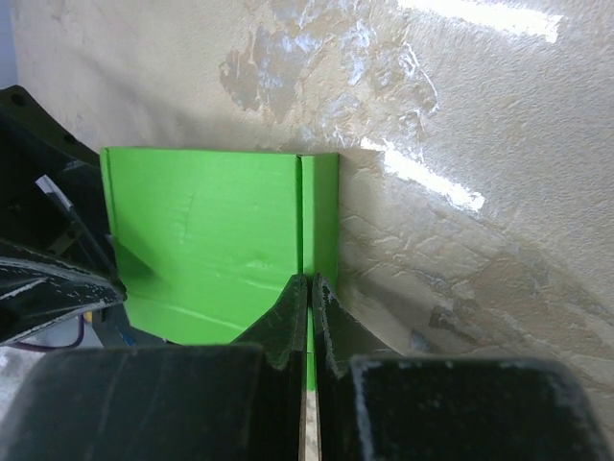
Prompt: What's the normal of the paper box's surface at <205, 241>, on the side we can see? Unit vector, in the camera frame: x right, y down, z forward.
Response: [-0.53, 0.20, -0.83]

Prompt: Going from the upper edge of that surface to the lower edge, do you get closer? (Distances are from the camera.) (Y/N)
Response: N

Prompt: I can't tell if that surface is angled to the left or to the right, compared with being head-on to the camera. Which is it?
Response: To the left

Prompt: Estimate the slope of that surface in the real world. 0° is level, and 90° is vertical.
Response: 13°

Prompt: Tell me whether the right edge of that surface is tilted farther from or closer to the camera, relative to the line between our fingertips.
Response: Closer to the camera

